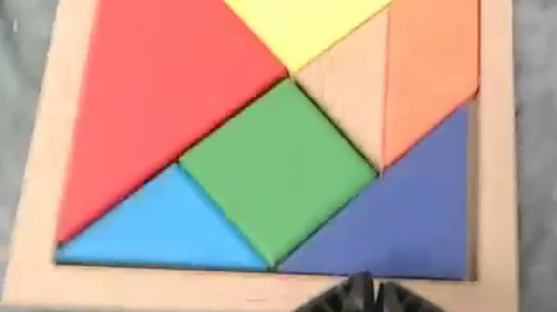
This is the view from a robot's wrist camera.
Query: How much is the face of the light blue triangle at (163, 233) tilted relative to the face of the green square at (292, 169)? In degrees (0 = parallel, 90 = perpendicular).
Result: 1°
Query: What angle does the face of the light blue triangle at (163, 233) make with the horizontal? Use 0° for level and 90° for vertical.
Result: 2°
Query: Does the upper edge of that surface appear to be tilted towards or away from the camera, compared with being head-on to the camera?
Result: Away
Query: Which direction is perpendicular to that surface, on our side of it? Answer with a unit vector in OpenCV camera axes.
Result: x=-0.05, y=-0.27, z=-0.96
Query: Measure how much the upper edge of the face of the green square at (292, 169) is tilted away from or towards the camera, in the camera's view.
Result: Away by 15°
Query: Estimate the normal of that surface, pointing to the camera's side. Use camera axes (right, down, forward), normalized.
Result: x=-0.03, y=-0.28, z=-0.96
